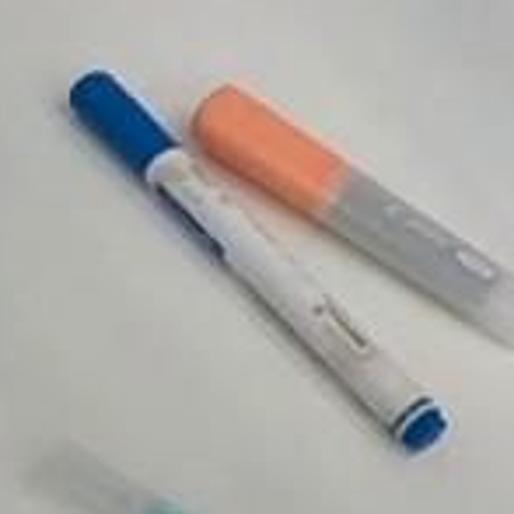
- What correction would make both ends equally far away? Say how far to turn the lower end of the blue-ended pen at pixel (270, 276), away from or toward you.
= Turn it 22 degrees away from me.
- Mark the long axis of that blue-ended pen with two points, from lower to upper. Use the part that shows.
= (434, 442) and (79, 82)
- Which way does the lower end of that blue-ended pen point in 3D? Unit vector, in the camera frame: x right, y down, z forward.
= (0.63, 0.68, -0.38)
